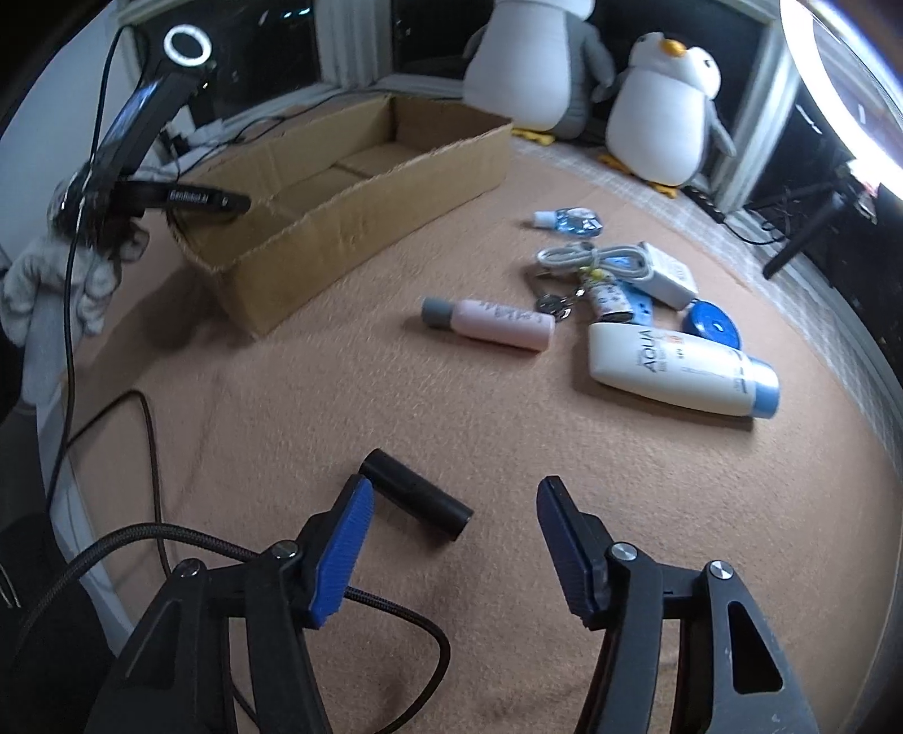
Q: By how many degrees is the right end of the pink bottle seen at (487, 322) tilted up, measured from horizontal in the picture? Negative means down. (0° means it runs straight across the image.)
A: -11
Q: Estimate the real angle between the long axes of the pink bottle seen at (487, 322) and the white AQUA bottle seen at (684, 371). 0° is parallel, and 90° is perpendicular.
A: 1 deg.
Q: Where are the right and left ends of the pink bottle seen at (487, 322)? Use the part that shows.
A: (553, 336) and (420, 311)
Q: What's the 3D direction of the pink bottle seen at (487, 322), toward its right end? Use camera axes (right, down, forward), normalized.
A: (0.96, 0.19, -0.18)
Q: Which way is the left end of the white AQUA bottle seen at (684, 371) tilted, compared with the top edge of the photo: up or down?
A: Up.
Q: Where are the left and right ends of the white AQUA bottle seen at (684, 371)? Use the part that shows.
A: (584, 346) and (780, 401)
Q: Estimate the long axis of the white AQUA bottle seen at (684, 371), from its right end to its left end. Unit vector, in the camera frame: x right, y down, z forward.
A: (-0.97, -0.19, 0.17)
